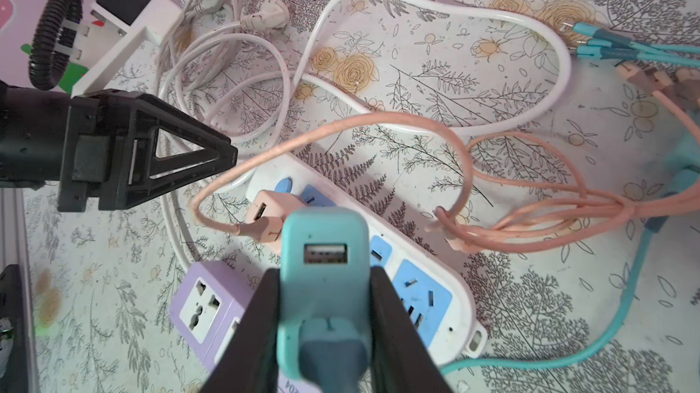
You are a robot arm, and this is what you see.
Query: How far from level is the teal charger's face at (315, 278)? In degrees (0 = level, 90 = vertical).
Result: 26°
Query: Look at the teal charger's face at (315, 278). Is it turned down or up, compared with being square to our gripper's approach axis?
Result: Up
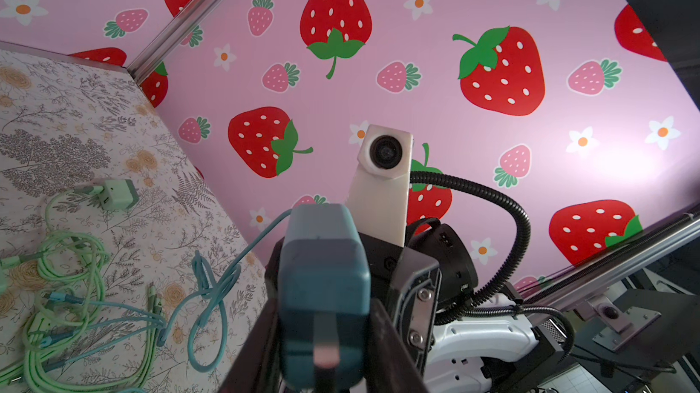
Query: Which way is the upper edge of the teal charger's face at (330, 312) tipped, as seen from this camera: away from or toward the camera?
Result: Toward the camera
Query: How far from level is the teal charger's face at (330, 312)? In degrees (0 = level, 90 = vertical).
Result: 82°
